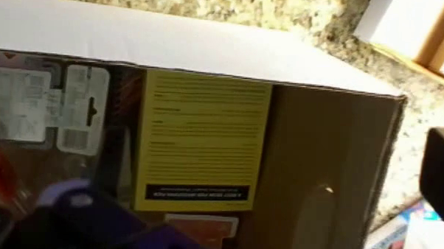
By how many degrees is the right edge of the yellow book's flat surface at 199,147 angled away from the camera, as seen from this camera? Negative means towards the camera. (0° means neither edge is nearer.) 13
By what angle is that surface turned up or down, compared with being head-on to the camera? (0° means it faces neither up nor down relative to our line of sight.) 24 degrees down
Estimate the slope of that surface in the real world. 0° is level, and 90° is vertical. 1 degree
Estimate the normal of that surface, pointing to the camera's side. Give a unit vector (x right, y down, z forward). x=0.25, y=0.35, z=-0.90
